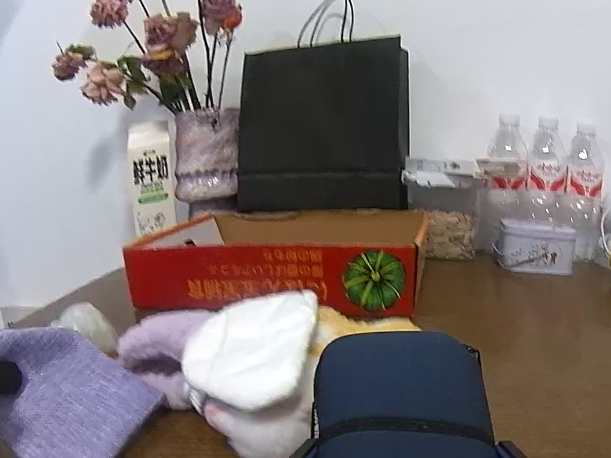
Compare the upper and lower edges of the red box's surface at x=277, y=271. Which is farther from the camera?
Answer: lower
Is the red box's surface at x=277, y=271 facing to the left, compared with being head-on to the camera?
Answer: yes
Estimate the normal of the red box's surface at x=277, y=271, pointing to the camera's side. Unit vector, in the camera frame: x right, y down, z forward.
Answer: (-0.29, 0.22, -0.93)
